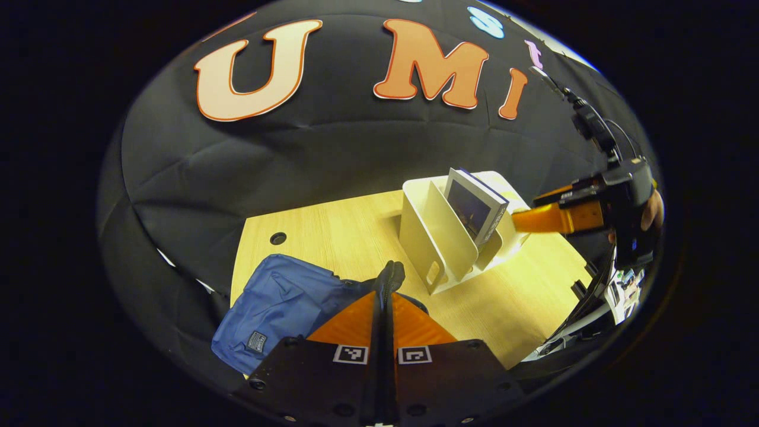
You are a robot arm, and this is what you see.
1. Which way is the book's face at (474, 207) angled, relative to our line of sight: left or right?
Left
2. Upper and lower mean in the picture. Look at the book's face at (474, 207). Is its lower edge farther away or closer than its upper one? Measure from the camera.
Farther away
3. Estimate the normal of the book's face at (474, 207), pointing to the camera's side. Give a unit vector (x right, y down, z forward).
[-0.94, 0.21, -0.25]
